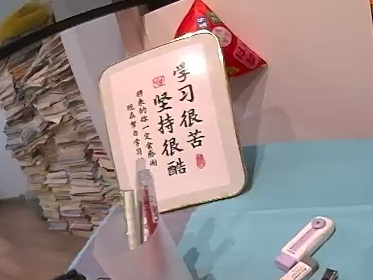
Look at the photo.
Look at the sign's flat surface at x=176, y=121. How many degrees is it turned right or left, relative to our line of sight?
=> left by 20°
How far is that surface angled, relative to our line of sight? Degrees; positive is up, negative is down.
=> 4
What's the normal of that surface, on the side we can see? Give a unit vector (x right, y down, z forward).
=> x=-0.31, y=-0.01, z=-0.95
